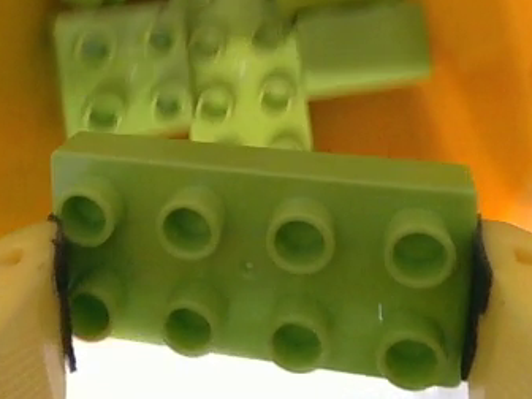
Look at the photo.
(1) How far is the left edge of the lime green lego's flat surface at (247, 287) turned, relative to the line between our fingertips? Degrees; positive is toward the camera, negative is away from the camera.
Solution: -7
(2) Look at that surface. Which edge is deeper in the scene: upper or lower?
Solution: the lower edge
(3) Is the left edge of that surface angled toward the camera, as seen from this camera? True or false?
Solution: false
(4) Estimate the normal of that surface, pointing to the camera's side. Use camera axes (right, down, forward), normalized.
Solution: [-0.12, 0.39, -0.91]
